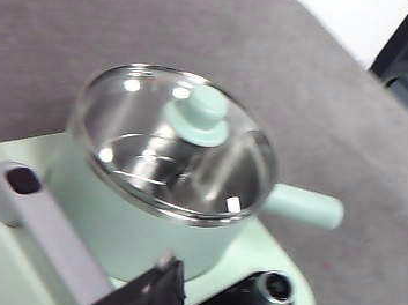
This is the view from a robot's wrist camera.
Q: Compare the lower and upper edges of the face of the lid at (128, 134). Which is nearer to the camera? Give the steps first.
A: Normal (right, down, forward): [0.39, -0.64, -0.67]
Result: The lower edge.
